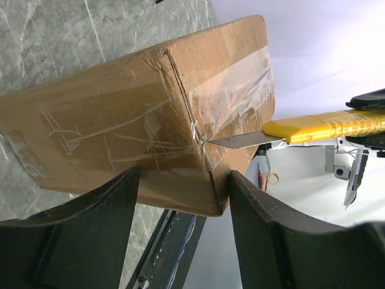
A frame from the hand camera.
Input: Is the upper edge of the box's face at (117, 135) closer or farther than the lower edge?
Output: Closer
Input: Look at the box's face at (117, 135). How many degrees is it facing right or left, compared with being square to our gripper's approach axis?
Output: 28° left
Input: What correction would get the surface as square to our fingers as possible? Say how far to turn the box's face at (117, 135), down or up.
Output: Turn it 16° down
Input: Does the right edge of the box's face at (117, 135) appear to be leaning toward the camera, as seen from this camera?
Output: Yes
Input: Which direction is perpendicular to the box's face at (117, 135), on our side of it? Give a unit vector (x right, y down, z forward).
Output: x=-0.46, y=0.49, z=-0.74
